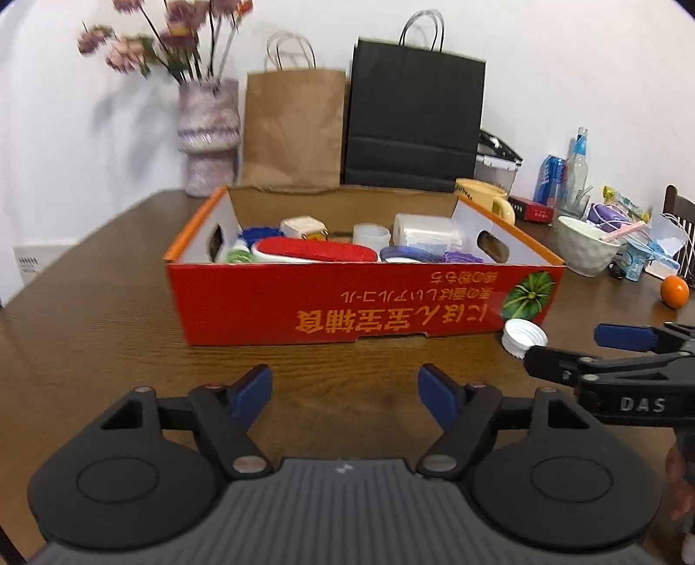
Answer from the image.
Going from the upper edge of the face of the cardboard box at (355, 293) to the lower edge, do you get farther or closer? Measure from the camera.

Farther

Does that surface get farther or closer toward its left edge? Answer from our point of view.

Closer

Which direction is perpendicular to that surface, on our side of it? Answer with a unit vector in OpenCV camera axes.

(0.17, 0.54, -0.83)

